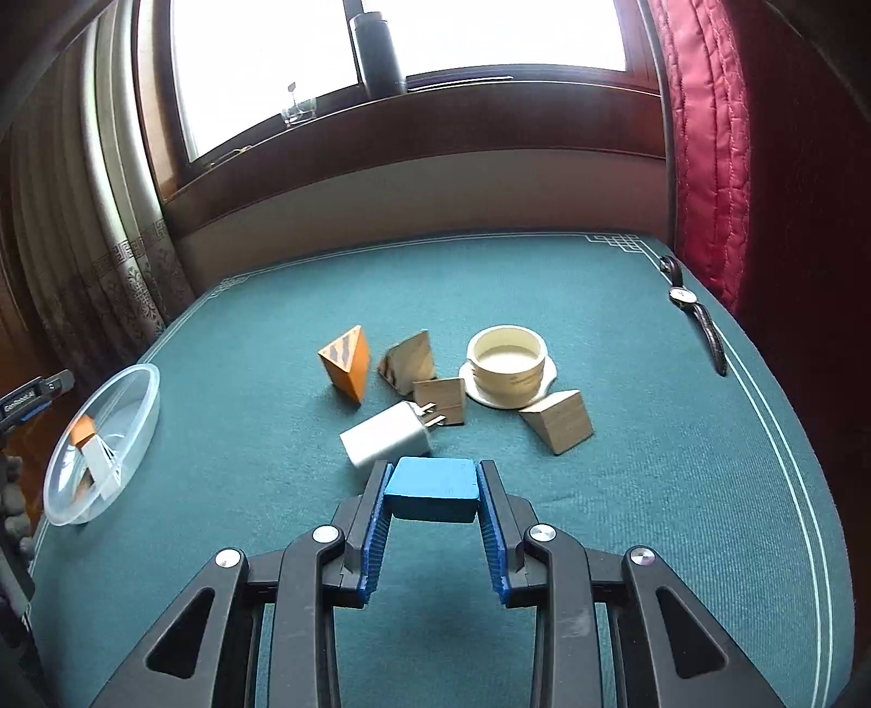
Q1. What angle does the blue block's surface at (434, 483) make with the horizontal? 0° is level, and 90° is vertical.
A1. 31°

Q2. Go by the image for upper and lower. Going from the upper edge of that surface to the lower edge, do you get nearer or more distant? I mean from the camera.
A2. nearer

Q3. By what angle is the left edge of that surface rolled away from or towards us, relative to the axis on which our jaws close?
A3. 1° towards us

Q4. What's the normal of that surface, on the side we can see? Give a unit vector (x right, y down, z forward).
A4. x=0.02, y=-0.99, z=-0.16

